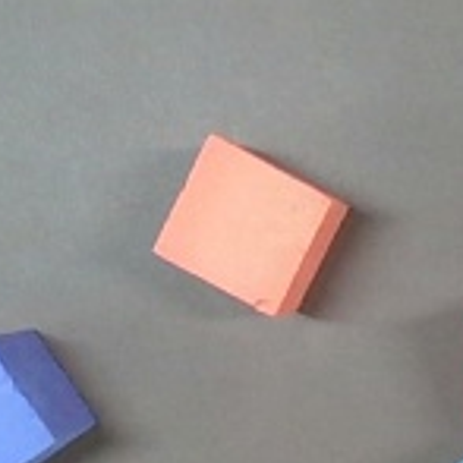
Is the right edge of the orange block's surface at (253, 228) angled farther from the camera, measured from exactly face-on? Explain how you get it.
Normal (right, down, forward): x=-0.20, y=-0.02, z=-0.98
Result: no
